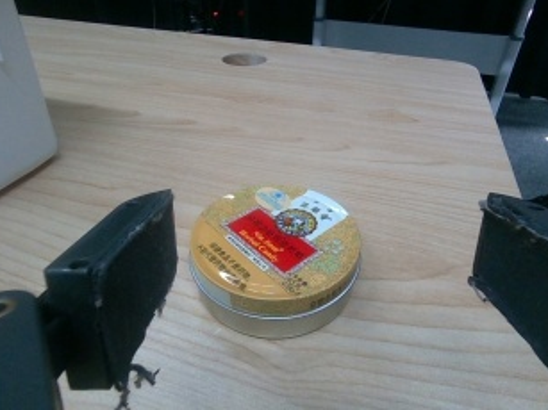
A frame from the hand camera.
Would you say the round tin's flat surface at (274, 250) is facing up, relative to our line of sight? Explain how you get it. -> Normal (right, down, forward): x=0.02, y=-0.79, z=-0.62
Result: yes
